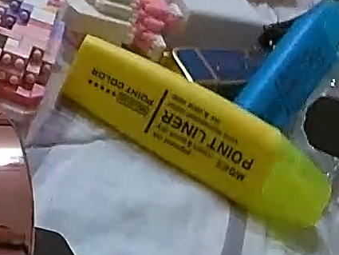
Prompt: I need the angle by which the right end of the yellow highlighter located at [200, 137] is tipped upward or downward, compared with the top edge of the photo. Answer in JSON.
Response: {"direction": "down", "degrees": 33}

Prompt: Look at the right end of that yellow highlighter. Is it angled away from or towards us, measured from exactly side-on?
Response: away

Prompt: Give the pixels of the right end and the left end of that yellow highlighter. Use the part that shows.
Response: [318, 219] and [74, 58]

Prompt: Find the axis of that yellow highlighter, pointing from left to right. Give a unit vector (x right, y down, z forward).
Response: x=0.84, y=0.51, z=0.16

